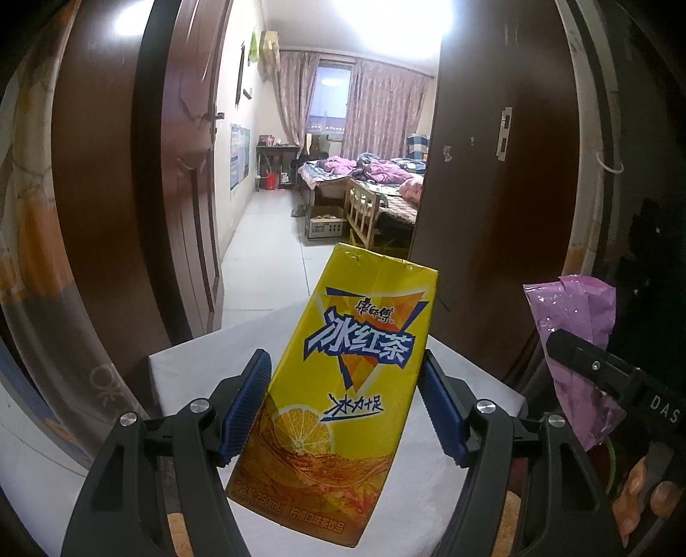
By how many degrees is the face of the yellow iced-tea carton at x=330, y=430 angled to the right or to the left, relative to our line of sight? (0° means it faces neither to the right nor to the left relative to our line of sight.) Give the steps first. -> Normal (right, down, forward): x=0.00, y=-0.59, z=-0.81
Result: 2 degrees left
